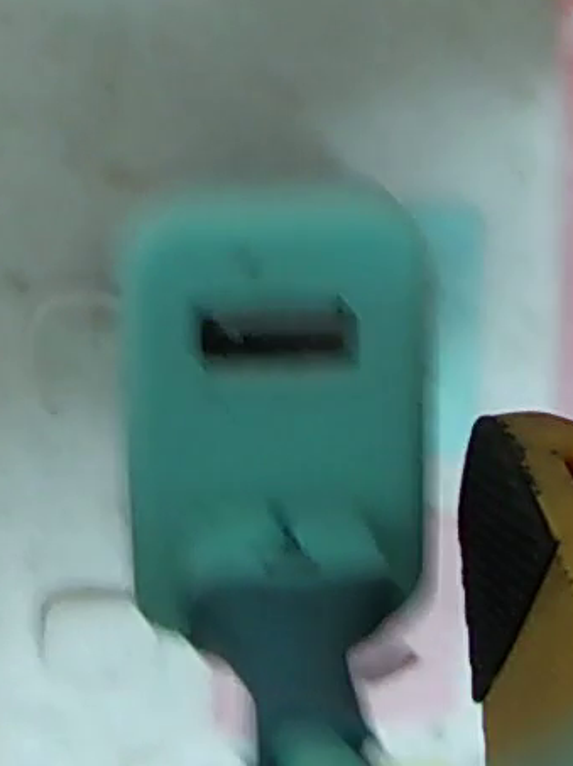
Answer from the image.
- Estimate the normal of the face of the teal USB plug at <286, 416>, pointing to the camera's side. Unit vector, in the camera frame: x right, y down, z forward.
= (0.05, 0.12, -0.99)
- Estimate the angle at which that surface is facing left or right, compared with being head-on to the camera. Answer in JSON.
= {"direction": "right", "degrees": 3}
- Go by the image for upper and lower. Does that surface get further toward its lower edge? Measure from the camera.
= yep
